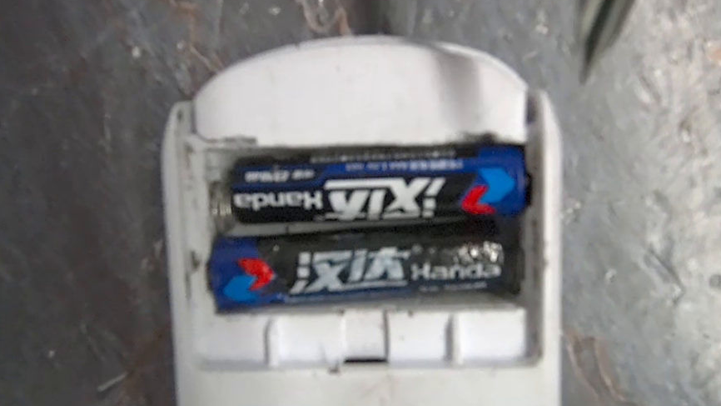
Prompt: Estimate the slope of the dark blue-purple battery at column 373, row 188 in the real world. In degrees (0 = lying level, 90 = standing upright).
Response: 2°.

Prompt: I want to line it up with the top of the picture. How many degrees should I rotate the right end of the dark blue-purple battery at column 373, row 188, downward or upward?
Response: Turn it down by 2°.

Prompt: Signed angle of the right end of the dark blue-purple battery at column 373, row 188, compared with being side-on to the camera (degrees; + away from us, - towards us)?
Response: -2

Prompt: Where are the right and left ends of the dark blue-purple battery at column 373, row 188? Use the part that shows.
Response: column 528, row 182 and column 219, row 195

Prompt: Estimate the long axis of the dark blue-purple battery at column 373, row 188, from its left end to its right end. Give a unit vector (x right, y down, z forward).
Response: (1.00, -0.04, -0.05)

